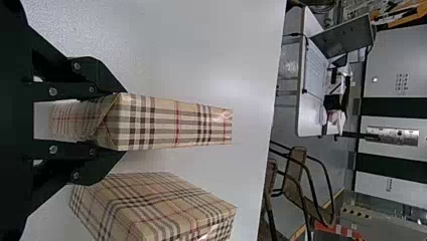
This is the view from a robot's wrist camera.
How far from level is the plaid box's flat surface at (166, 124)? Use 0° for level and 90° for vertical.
3°

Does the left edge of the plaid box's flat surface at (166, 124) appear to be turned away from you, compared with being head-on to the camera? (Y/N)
N

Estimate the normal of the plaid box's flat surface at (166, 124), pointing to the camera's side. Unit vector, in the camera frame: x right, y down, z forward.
[0.77, 0.09, -0.63]

